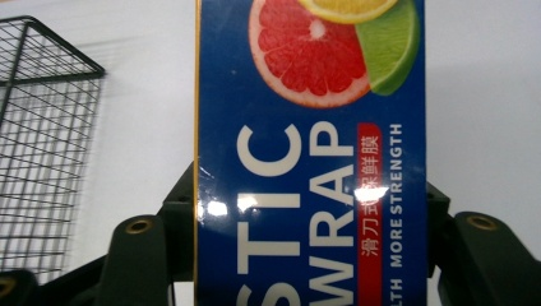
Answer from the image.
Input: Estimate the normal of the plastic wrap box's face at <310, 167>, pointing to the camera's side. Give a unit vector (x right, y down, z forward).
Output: [-0.04, 0.01, -1.00]
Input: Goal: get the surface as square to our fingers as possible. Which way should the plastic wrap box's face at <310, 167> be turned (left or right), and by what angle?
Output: Turn it 3 degrees right.
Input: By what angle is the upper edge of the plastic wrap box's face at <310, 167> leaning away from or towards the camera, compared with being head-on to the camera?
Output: 3 degrees towards.
